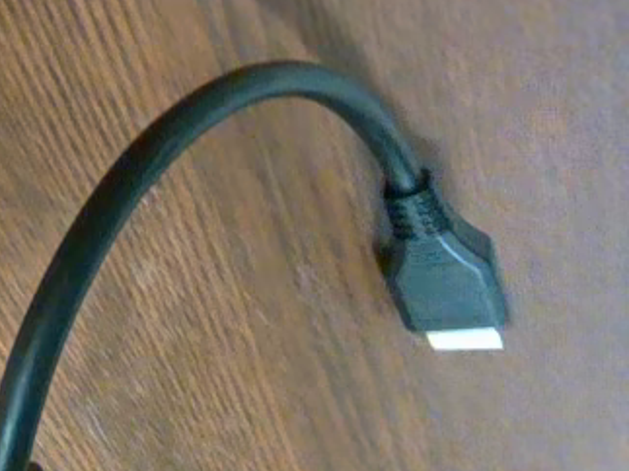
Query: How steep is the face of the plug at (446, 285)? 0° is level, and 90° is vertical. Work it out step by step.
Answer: Normal (right, down, forward): x=0.16, y=0.57, z=-0.81
Up: x=0.73, y=0.22, z=-0.64
Result: 40 deg
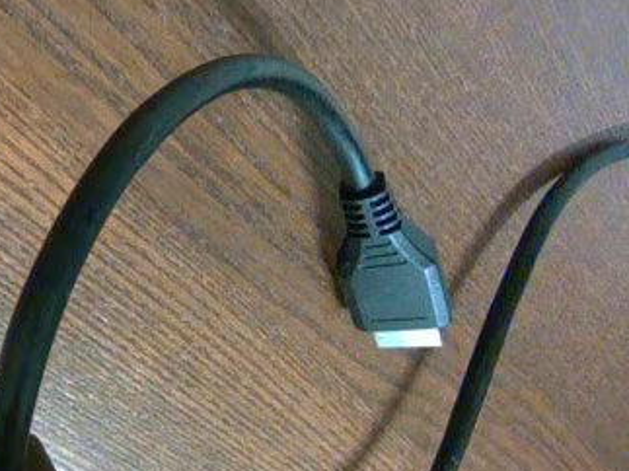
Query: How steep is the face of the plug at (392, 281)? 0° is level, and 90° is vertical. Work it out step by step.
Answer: Normal (right, down, forward): x=0.12, y=0.51, z=-0.85
Up: x=0.76, y=0.20, z=-0.62
Result: 44 deg
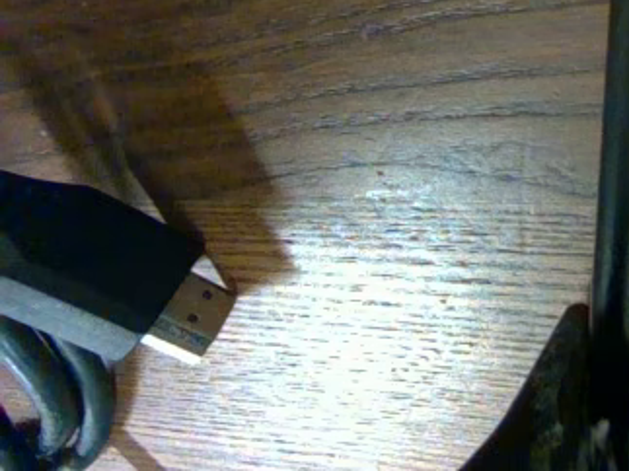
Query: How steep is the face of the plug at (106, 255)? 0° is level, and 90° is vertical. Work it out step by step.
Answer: Normal (right, down, forward): x=0.42, y=-0.35, z=-0.84
Up: x=-0.59, y=0.48, z=-0.65
Result: 82 deg
